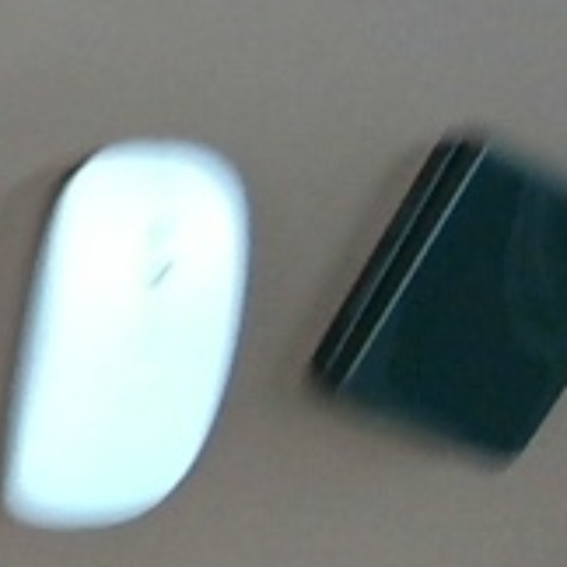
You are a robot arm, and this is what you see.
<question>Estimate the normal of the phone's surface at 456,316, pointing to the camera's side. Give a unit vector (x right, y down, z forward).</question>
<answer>[0.60, 0.24, -0.76]</answer>
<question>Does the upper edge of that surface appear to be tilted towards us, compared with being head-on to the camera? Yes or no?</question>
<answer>Yes</answer>
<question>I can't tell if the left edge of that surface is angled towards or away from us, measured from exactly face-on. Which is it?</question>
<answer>Towards</answer>
